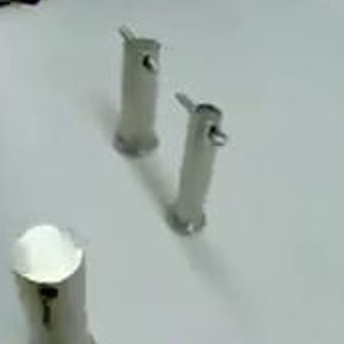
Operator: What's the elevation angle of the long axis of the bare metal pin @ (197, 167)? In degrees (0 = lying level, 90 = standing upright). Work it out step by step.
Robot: Ends: upper (211, 101); lower (182, 233)
Axis, lower to upper (right, down, forward): (0.13, -0.74, -0.66)
Up: (0.11, -0.77, -0.63)
Result: 88°
